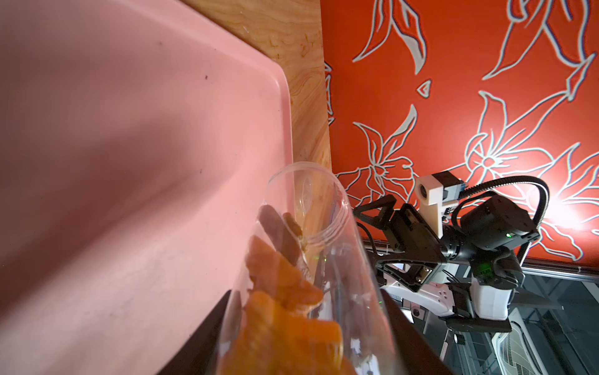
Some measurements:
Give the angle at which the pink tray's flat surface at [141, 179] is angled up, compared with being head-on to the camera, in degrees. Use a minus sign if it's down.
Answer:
-3
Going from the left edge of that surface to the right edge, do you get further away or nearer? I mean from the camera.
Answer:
further away
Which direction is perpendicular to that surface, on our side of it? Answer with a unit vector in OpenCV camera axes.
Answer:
(0.95, 0.05, -0.31)
